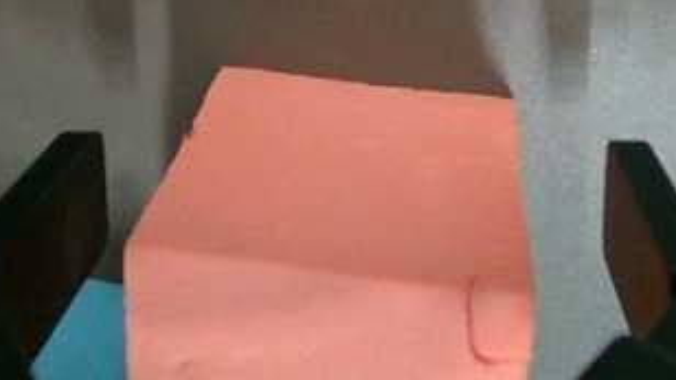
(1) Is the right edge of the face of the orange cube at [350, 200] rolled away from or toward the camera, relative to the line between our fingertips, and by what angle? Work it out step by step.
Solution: Normal (right, down, forward): [0.06, -0.85, -0.53]
Line between the fingertips: [1.00, 0.00, -0.09]
Result: 6 degrees away from the camera
